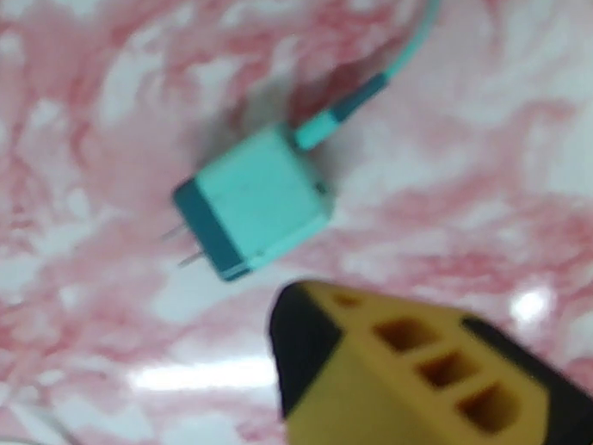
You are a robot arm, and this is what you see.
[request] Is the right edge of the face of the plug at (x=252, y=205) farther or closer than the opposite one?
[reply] Closer.
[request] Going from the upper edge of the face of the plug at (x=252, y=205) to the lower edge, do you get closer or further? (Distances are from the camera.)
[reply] Further.
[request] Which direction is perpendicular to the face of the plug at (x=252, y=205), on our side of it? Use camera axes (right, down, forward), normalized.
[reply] x=-0.13, y=0.26, z=-0.96
